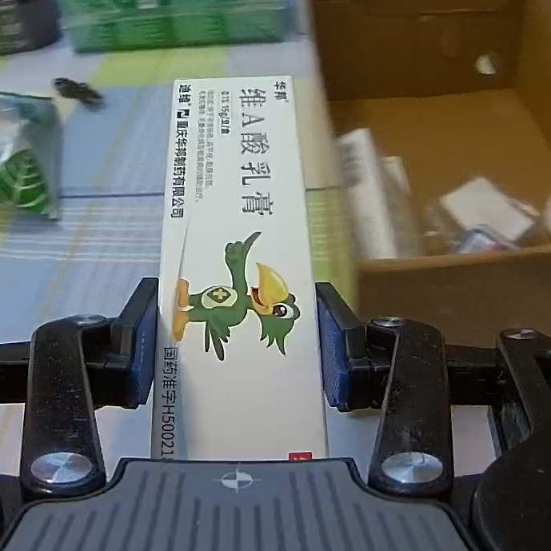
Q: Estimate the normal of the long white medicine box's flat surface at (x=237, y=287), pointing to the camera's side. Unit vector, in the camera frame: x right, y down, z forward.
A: x=0.01, y=-0.48, z=-0.87
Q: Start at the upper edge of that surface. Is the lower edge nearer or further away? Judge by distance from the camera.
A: Nearer.
